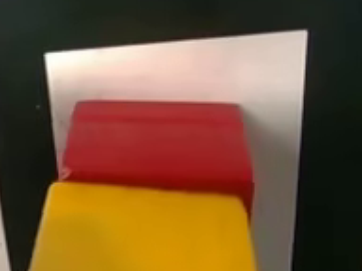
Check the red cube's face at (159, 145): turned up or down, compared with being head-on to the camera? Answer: up
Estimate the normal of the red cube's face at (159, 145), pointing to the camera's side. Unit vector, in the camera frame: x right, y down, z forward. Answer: x=0.08, y=-0.90, z=-0.44
